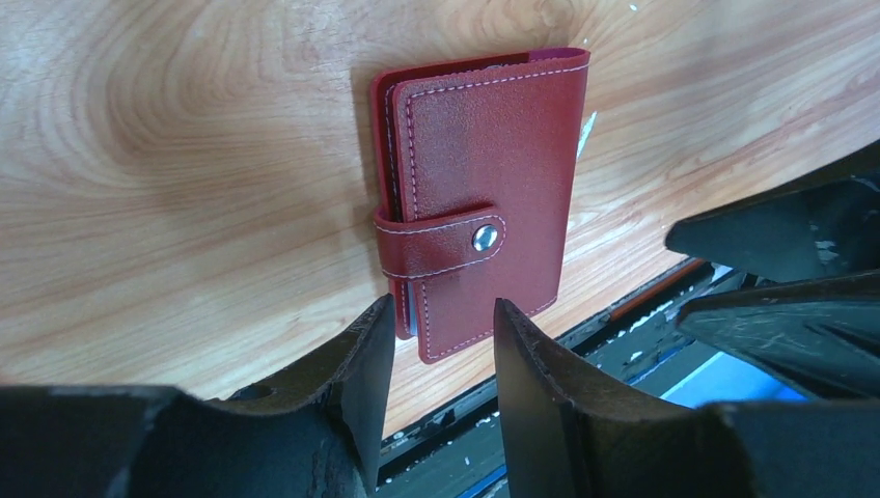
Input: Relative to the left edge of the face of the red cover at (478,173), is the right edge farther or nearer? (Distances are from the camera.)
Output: farther
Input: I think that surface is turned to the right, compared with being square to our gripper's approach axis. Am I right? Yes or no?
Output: yes
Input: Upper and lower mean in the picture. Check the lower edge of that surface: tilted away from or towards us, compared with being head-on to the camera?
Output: away
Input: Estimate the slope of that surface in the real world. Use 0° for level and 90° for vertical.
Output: 2°
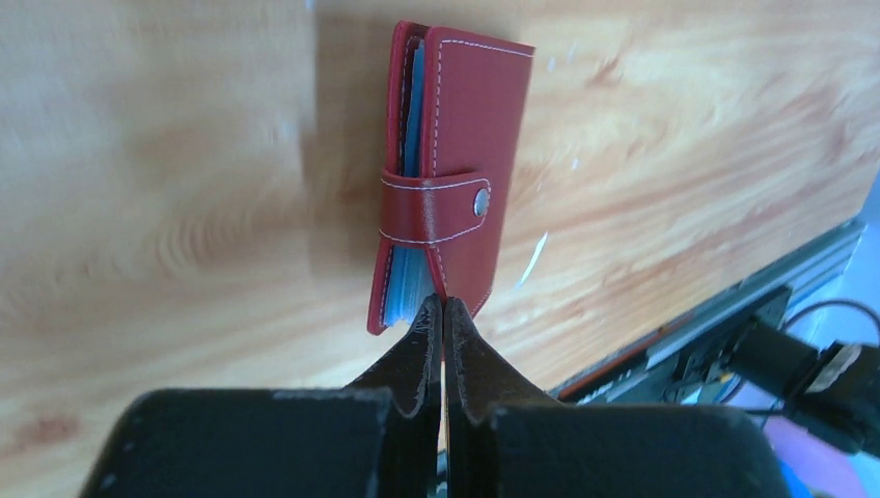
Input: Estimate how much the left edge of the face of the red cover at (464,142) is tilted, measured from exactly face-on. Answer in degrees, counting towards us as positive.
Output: 55
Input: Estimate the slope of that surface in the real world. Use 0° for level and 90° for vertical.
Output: 21°
